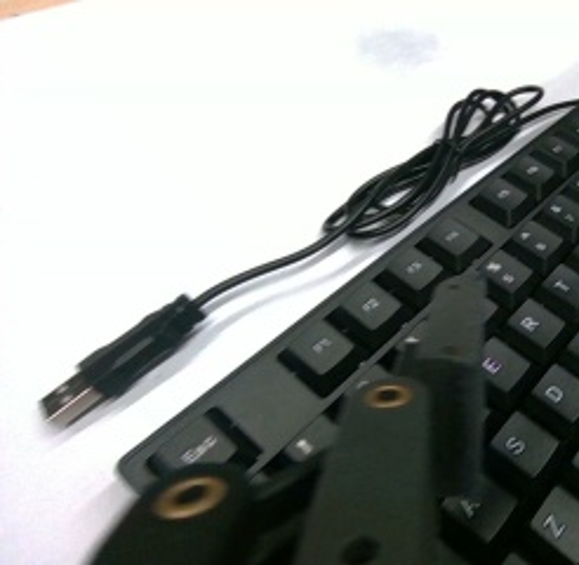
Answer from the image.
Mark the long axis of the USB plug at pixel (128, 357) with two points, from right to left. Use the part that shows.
(197, 305) and (47, 419)
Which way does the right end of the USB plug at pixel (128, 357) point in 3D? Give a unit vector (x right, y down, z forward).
[0.74, -0.65, 0.20]
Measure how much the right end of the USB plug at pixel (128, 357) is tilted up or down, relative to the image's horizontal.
up by 37°
